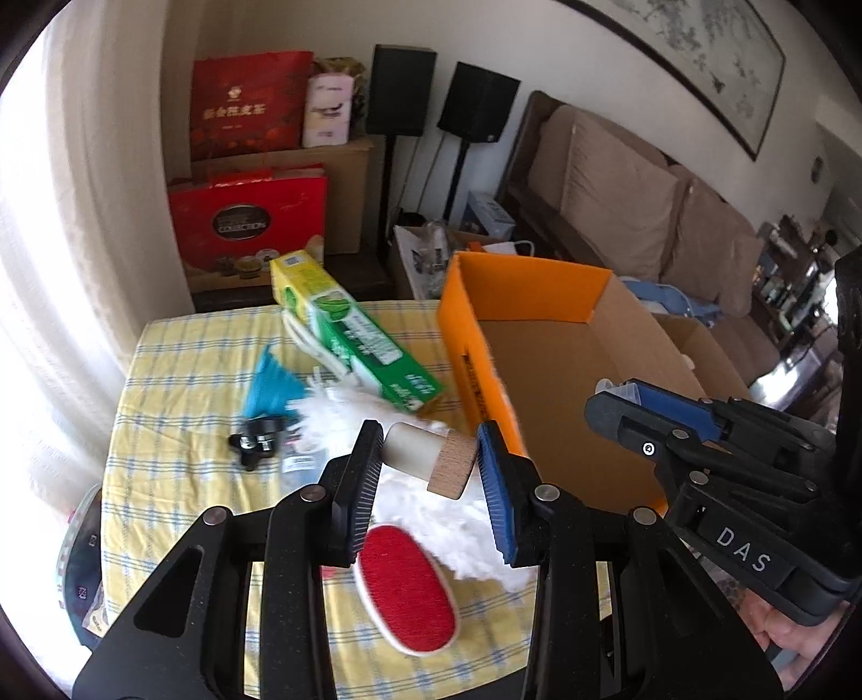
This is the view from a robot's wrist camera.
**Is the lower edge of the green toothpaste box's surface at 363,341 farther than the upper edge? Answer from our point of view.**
no

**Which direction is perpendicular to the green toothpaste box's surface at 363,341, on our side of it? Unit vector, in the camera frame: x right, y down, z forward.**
[0.22, -0.65, -0.73]

